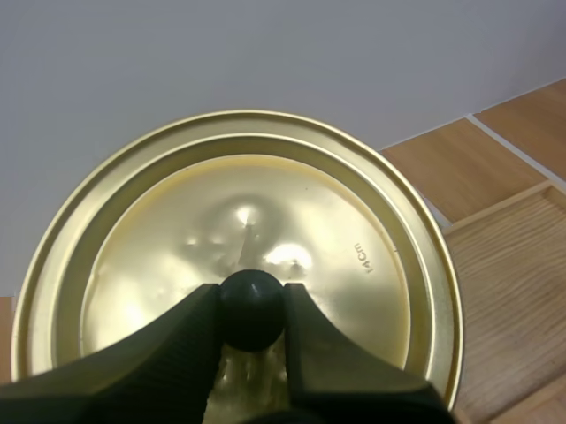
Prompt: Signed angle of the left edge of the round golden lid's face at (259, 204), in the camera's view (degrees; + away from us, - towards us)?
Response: 0

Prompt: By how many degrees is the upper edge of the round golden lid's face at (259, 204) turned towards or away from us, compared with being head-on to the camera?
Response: away from us by 17°

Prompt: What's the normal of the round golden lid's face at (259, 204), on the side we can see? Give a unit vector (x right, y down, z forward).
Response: [0.06, -0.26, -0.96]

